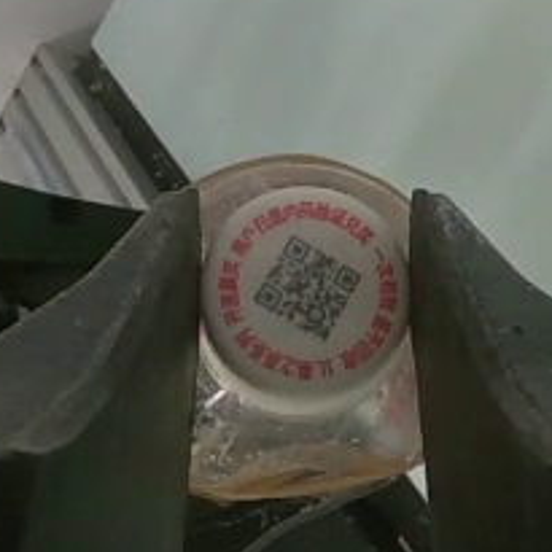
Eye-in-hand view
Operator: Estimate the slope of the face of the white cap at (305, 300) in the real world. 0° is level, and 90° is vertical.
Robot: 50 degrees
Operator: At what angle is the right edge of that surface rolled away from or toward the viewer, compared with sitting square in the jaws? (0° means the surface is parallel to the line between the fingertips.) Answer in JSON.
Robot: {"direction": "away", "degrees": 7}
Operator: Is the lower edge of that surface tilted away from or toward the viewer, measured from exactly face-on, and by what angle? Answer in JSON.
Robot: {"direction": "toward", "degrees": 8}
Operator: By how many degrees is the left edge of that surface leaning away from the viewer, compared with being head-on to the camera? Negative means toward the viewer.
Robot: -5
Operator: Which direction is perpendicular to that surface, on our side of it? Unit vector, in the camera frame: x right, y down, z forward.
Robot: x=0.07, y=-0.15, z=-0.99
